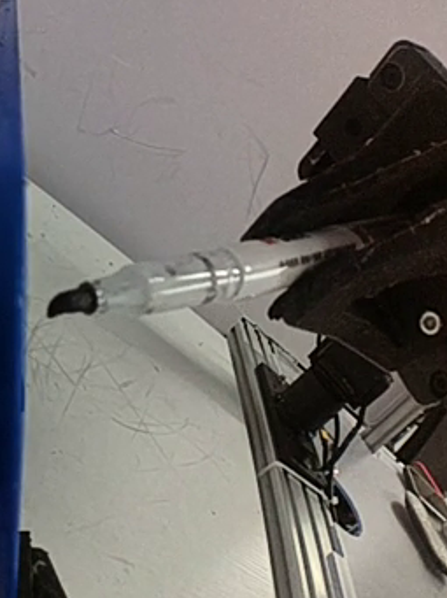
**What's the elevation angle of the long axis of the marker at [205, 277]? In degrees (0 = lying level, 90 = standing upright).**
26°

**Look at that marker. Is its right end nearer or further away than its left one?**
further away

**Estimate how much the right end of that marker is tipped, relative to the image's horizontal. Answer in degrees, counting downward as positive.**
-13

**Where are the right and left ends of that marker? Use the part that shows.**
[363, 240] and [47, 311]

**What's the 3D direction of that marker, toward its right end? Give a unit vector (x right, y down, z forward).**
(0.69, -0.18, 0.70)

